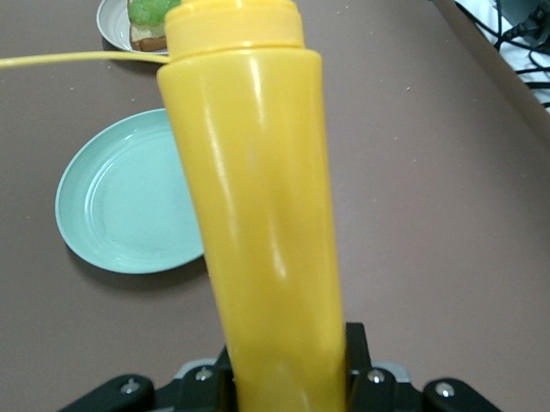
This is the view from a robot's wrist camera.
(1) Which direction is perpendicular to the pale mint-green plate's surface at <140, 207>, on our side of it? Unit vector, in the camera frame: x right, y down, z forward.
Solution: x=-0.10, y=-0.50, z=-0.86
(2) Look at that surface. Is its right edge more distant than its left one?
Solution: Nope
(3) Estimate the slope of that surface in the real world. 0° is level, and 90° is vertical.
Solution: 0°
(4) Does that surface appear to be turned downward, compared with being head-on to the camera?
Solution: Nope
